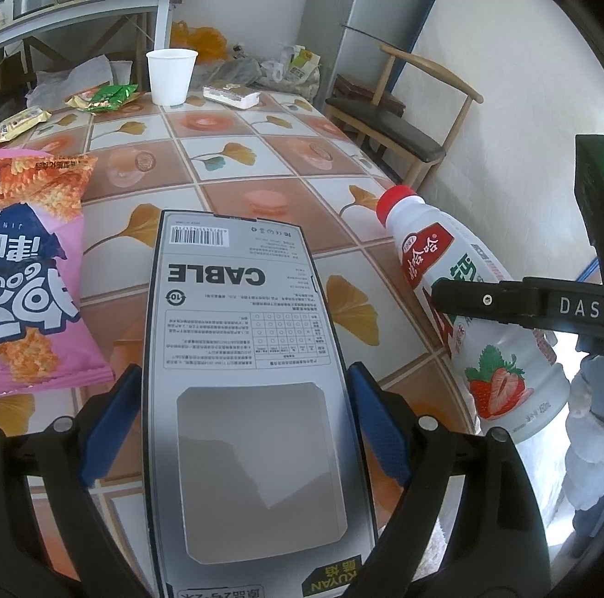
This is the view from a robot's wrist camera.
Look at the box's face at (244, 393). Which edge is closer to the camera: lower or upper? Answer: the lower edge
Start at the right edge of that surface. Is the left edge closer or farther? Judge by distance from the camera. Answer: closer
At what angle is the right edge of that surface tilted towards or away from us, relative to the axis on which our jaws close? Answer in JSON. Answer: {"direction": "away", "degrees": 11}
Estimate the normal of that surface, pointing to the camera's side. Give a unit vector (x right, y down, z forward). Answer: (0.36, -0.55, -0.75)
